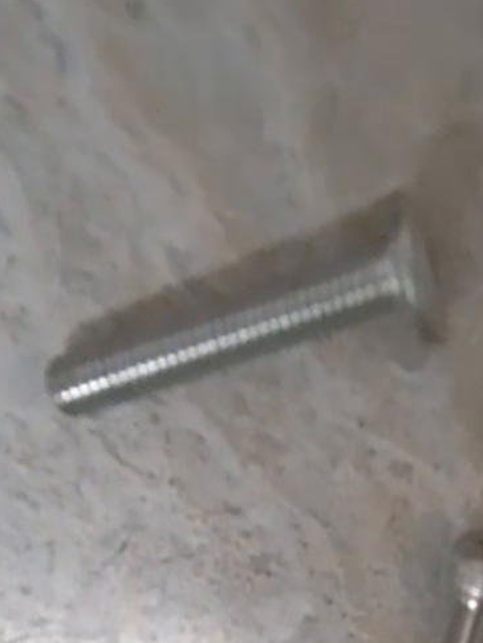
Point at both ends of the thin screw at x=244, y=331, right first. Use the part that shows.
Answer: x=430, y=265 and x=52, y=400
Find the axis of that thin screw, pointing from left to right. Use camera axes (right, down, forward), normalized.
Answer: [0.91, -0.32, -0.25]
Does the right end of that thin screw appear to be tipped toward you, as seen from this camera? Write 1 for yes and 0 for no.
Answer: 1
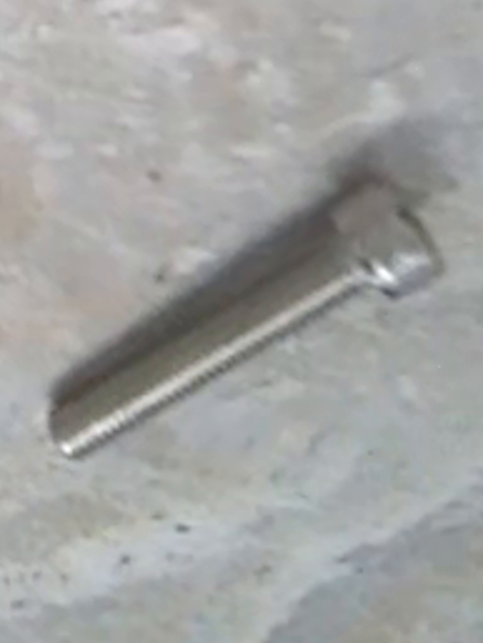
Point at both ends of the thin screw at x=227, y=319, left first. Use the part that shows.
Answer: x=48, y=431 and x=412, y=204
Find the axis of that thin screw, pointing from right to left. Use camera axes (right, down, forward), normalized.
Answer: [-0.83, 0.52, 0.21]
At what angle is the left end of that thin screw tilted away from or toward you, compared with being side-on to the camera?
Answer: 13 degrees away
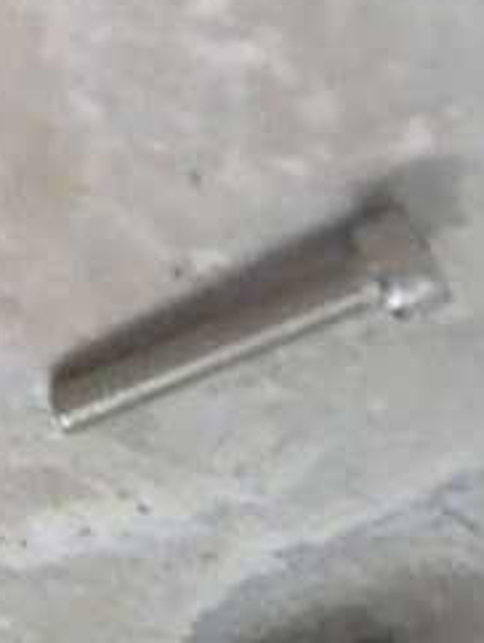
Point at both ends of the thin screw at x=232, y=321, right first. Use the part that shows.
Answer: x=428, y=238 and x=46, y=401
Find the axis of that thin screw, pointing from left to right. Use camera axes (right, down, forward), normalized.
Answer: [0.91, -0.41, -0.09]
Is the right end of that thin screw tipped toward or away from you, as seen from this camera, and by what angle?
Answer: 5 degrees toward
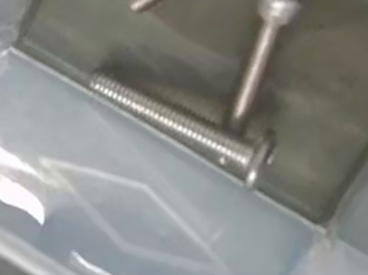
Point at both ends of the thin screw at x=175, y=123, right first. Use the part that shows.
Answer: x=265, y=167 and x=89, y=80
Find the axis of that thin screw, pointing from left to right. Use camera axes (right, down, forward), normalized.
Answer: [0.91, 0.41, 0.02]
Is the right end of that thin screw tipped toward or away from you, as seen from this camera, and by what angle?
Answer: 0 degrees
